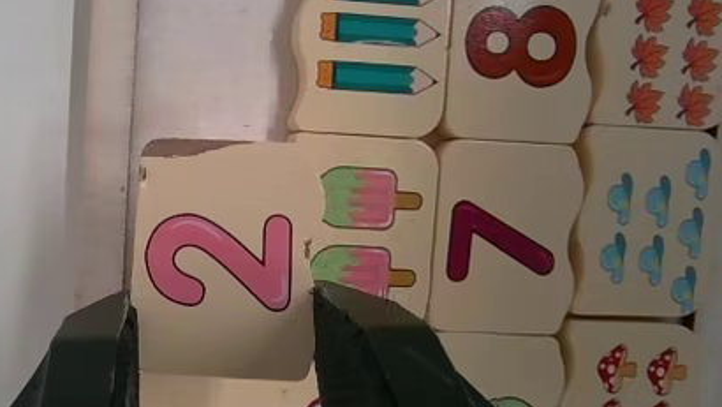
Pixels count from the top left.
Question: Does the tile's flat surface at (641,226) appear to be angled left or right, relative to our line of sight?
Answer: right

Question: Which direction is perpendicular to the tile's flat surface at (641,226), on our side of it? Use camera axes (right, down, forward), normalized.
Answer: x=0.38, y=0.06, z=-0.92

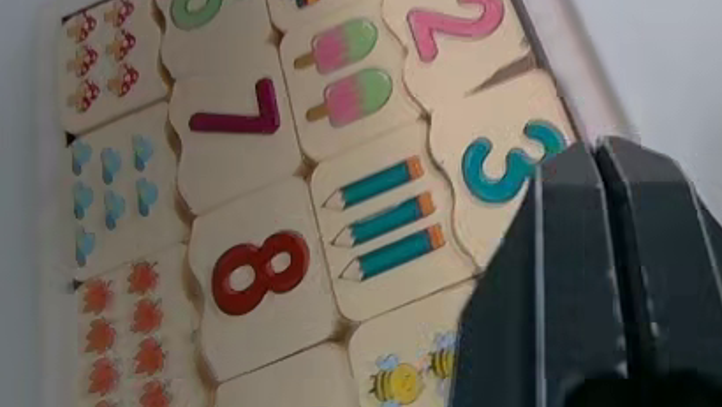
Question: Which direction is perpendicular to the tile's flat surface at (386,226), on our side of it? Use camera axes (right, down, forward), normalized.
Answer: x=-0.39, y=-0.30, z=-0.87

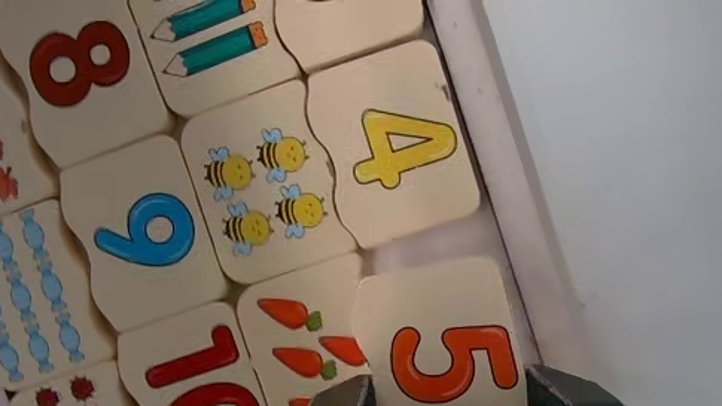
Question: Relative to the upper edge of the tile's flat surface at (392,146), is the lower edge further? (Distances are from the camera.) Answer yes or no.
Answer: no

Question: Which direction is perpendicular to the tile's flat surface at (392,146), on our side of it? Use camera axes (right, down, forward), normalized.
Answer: x=-0.09, y=-0.12, z=-0.99

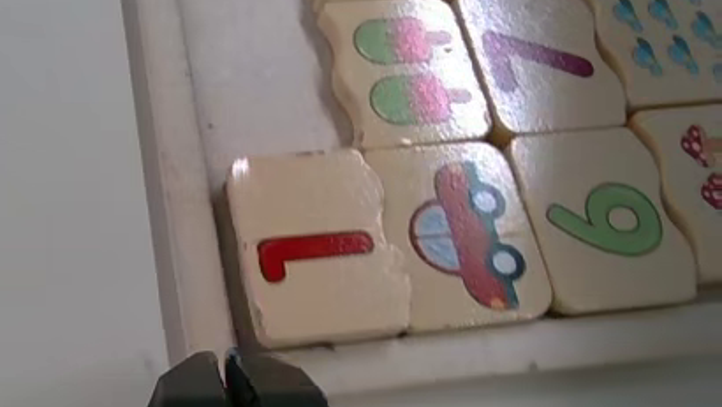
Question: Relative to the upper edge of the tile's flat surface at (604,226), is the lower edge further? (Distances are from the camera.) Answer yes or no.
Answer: no

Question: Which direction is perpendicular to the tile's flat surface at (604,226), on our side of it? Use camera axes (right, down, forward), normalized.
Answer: x=0.32, y=-0.45, z=-0.84

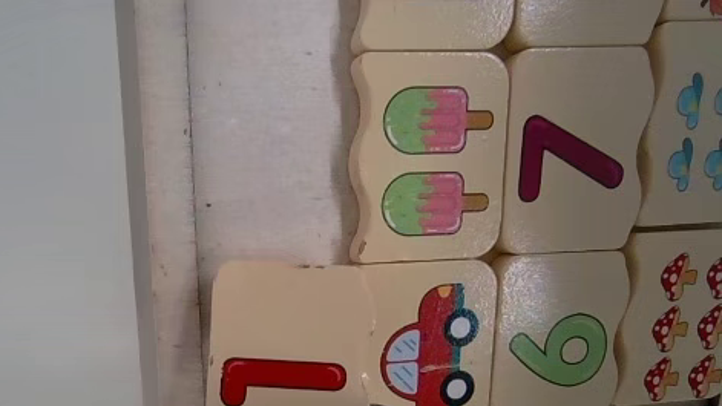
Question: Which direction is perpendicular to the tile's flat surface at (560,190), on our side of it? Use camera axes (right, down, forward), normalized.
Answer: x=0.34, y=0.02, z=-0.94

